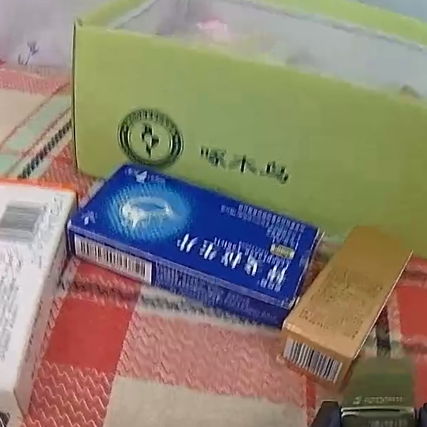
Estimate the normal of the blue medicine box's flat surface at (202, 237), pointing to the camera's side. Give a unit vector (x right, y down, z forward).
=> [0.11, -0.76, -0.64]
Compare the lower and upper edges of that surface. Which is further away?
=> upper
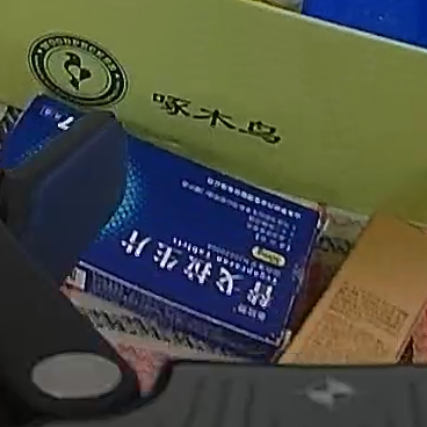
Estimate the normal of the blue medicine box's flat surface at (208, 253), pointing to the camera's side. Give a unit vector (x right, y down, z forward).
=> [0.19, -0.53, -0.83]
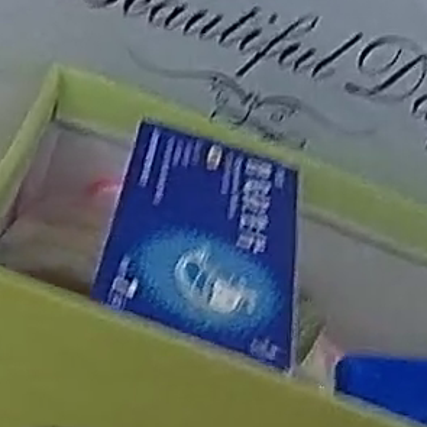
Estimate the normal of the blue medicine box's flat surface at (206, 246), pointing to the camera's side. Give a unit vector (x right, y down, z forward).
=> [0.29, -0.79, -0.54]
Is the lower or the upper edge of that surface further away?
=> upper
